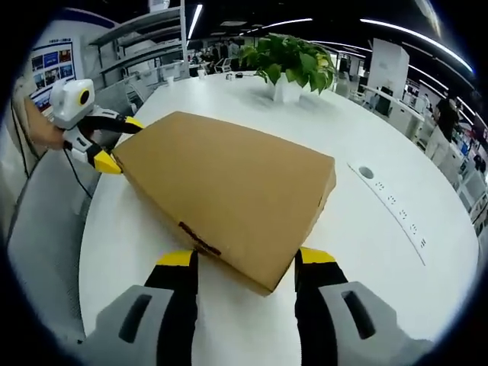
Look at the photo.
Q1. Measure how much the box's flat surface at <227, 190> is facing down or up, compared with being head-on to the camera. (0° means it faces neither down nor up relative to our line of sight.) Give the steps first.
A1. Normal (right, down, forward): (-0.04, -0.70, -0.71)
Result: 42 degrees up

